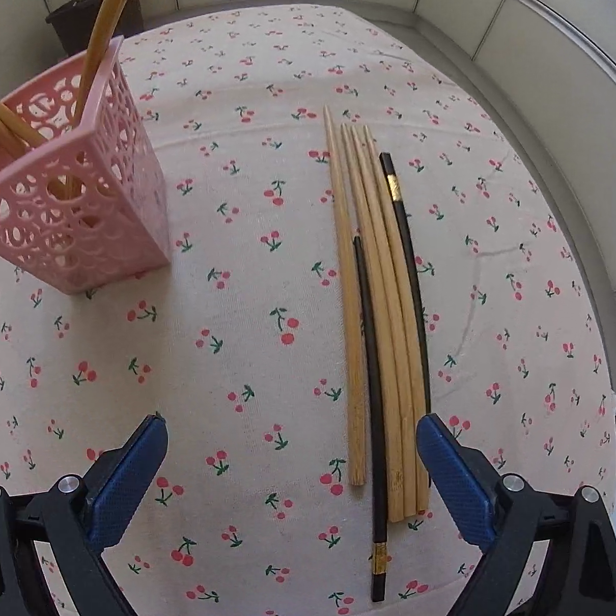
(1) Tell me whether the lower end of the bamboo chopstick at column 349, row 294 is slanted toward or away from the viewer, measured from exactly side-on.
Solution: toward
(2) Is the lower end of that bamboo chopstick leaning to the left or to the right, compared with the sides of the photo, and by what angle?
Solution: right by 5°
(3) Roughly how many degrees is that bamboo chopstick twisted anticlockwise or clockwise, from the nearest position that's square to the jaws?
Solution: anticlockwise by 2°
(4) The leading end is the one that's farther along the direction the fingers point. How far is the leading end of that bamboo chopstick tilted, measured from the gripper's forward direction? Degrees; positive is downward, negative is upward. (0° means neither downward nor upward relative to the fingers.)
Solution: -62
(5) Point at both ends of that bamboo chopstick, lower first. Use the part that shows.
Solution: column 357, row 485 and column 327, row 106
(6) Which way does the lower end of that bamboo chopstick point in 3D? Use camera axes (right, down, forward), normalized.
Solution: (0.03, 0.96, -0.29)
